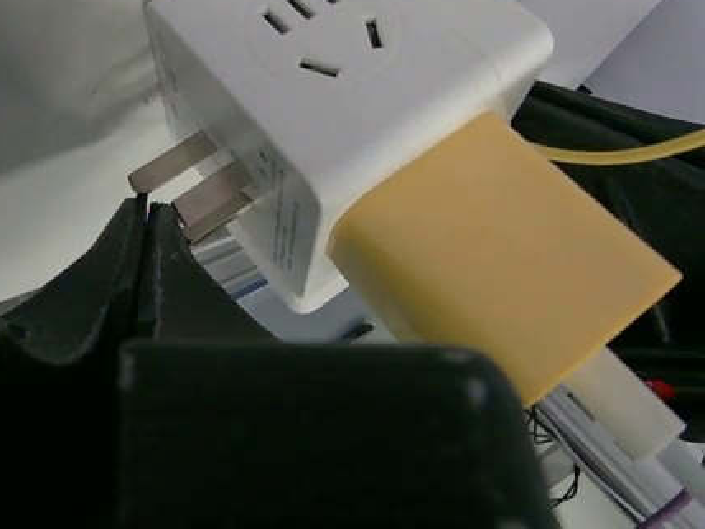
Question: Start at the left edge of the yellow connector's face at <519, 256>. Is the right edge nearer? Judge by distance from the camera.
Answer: No.

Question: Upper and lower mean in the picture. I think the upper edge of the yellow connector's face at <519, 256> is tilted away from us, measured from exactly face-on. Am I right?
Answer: Yes.

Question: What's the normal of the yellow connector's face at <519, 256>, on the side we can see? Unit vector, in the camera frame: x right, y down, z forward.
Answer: x=0.13, y=-0.34, z=-0.93

